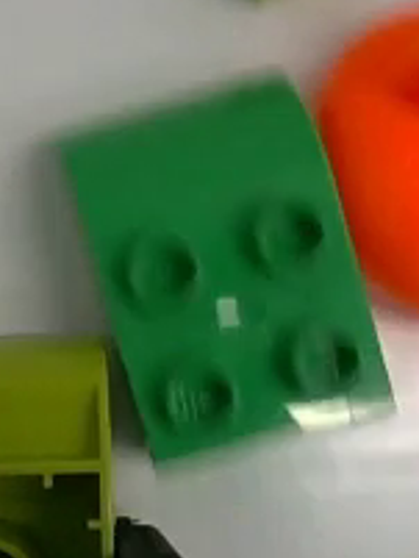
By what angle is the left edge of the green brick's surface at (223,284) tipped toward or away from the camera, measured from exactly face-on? 8° toward the camera
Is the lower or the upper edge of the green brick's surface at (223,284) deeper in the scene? the upper edge
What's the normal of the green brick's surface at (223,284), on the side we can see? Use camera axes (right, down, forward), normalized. (0.12, -0.15, -0.98)
